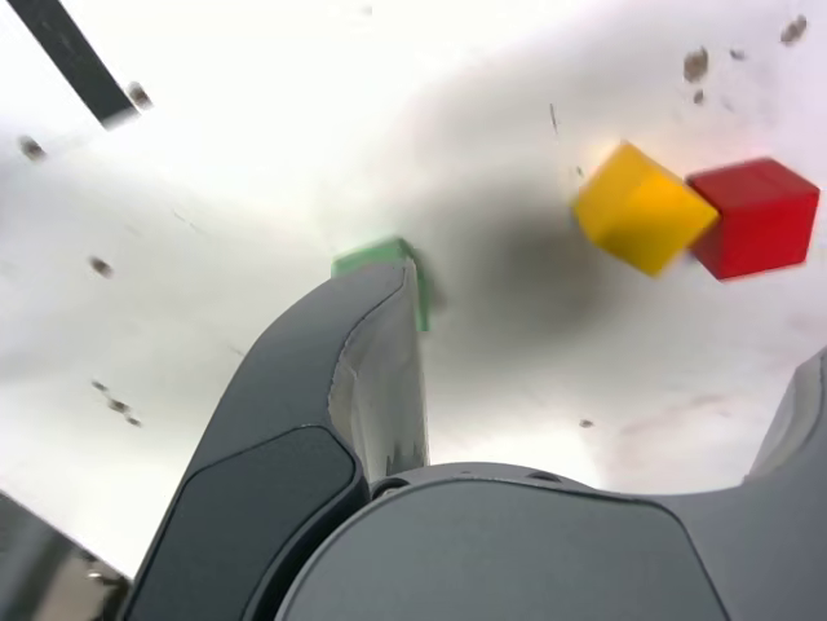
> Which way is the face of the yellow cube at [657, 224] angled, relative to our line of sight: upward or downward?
Down
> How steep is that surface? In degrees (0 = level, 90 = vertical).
1°
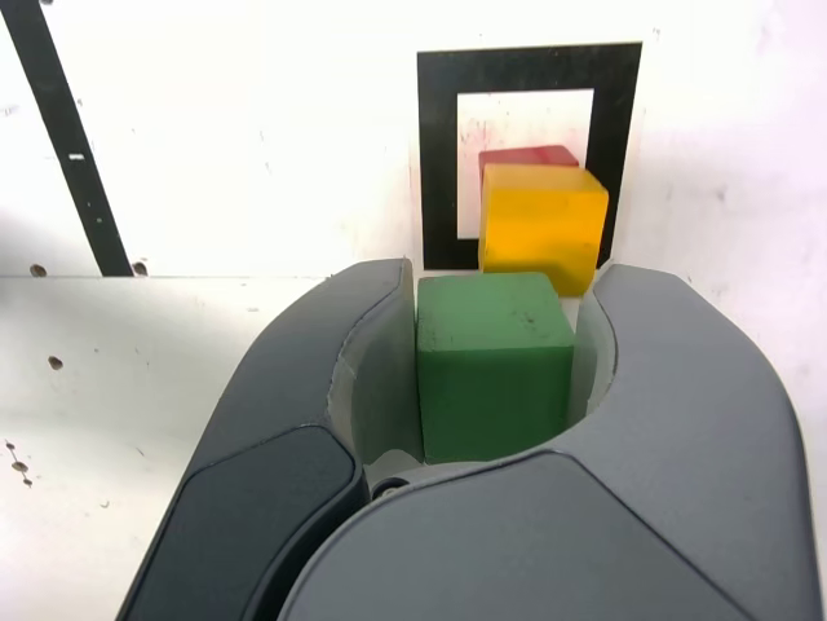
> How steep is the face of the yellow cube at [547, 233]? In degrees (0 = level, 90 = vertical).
8°
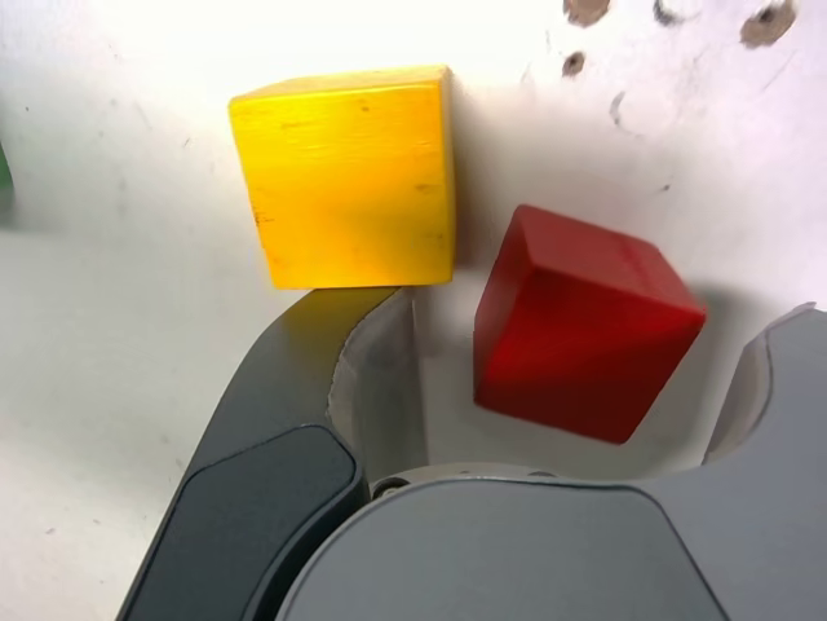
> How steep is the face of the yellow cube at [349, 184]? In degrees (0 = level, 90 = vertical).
1°
